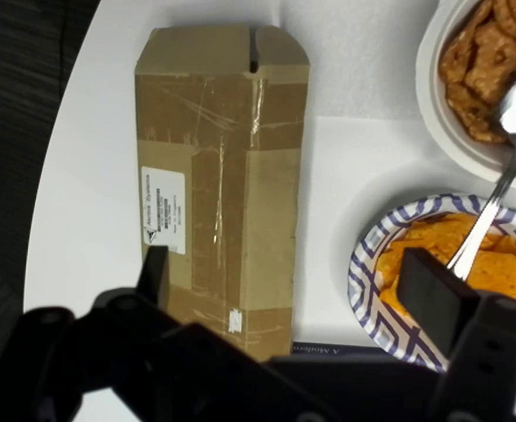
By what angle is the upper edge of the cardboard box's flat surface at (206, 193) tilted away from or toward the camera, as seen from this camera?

Toward the camera by 16 degrees

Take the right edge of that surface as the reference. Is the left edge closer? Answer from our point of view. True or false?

False

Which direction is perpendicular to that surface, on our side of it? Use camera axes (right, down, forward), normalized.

[-0.45, 0.27, -0.85]

